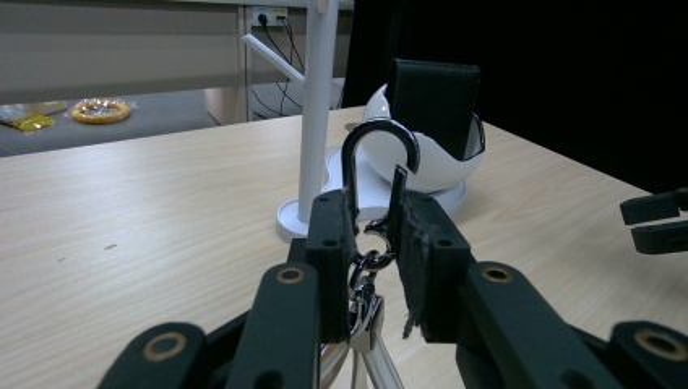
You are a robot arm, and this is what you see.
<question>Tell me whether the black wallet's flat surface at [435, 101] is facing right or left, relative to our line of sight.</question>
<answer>right</answer>
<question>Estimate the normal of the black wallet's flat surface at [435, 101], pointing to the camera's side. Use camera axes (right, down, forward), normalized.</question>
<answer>[0.29, 0.30, -0.91]</answer>
